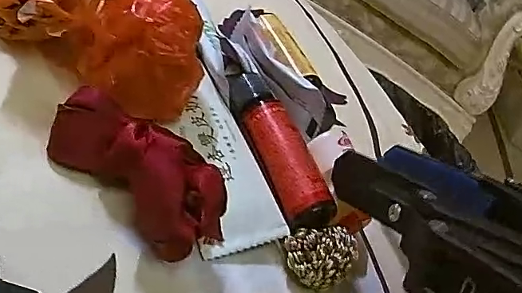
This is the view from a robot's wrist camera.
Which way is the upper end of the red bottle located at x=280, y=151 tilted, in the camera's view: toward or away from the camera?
away from the camera
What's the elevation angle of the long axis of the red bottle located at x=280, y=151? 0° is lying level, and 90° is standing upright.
0°
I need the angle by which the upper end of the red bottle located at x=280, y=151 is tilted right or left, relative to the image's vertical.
28° left
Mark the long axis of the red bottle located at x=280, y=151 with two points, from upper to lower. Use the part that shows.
x=235, y=74 and x=319, y=230
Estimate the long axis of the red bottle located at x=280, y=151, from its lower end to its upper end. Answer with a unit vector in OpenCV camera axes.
[-0.45, -0.75, 0.48]
